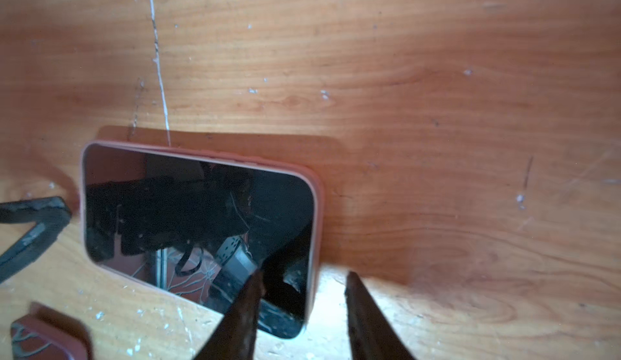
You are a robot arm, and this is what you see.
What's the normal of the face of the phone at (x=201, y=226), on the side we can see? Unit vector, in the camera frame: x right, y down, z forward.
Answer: [-0.22, 0.16, -0.96]
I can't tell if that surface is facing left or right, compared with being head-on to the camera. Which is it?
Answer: left
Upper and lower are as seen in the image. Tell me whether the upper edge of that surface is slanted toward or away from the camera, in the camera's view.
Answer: toward the camera
